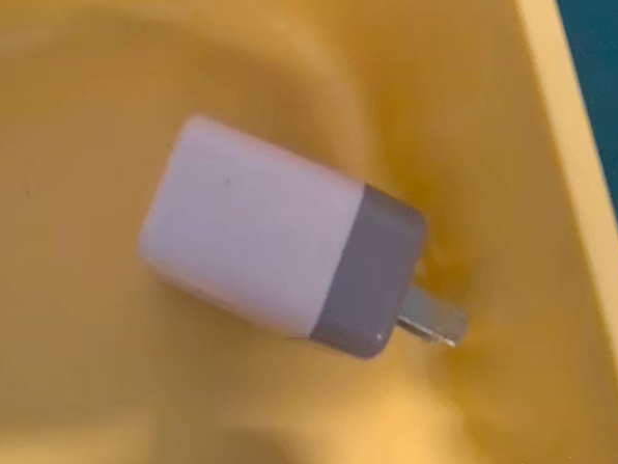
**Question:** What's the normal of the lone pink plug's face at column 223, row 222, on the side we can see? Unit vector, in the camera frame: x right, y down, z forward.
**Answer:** [0.06, -0.02, -1.00]

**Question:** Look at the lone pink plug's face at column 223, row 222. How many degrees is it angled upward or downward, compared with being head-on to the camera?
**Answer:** 2° upward

